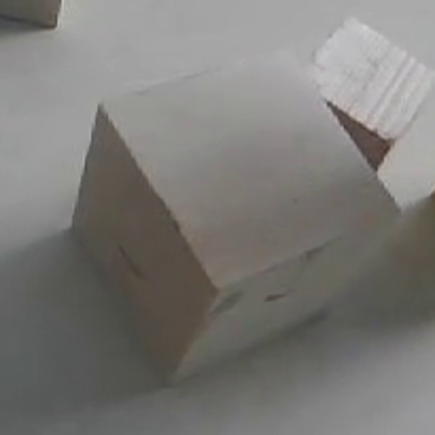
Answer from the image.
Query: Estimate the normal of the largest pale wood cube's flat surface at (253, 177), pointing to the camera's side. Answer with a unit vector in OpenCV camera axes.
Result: [0.23, -0.54, -0.81]
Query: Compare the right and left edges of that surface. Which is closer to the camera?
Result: Left.
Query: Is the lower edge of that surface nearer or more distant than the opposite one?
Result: Nearer.
